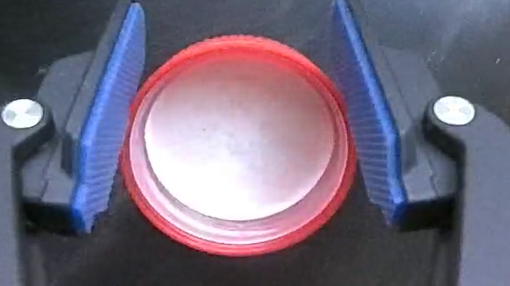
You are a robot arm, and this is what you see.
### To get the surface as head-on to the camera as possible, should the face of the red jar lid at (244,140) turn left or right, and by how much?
Turn it right by 1 deg

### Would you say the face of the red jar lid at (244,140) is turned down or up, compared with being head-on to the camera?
Down

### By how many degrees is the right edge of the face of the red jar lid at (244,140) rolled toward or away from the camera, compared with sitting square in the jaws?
Toward by 1 deg

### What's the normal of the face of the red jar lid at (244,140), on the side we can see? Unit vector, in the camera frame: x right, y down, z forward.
[0.01, 0.16, -0.99]

